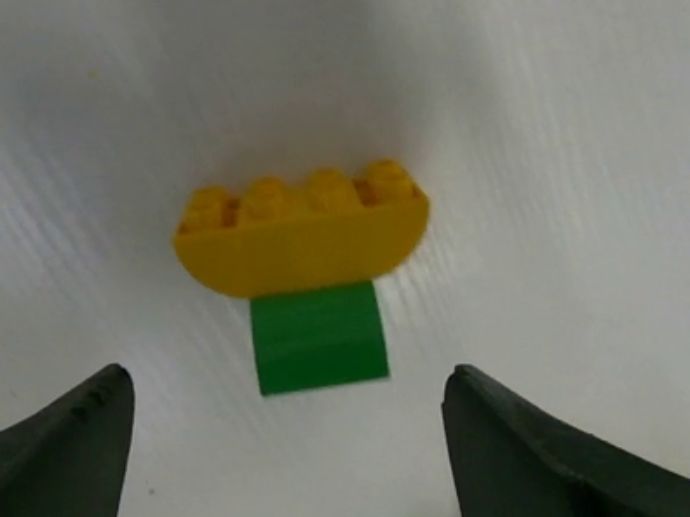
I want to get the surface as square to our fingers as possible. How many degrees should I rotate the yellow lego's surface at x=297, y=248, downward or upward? Turn it 26° downward.
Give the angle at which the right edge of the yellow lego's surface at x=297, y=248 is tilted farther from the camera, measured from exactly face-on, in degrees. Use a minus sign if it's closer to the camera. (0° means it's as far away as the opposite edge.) 3
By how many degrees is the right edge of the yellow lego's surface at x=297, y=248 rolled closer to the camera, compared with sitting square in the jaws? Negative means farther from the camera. -3
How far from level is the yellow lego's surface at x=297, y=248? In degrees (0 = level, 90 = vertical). 1°.
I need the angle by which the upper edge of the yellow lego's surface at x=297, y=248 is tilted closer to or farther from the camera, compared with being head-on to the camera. 20° closer to the camera.
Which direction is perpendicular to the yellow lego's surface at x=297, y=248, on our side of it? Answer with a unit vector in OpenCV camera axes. [0.12, 0.35, -0.93]
